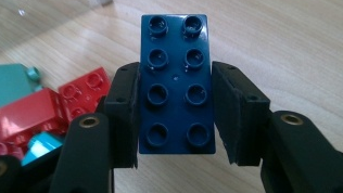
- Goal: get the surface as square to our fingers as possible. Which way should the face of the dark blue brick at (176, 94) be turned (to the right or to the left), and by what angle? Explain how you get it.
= Normal (right, down, forward): [0.03, -0.16, -0.99]
Fingers: [-0.06, -0.43, 0.90]
Result: Turn it to the right by 3 degrees.
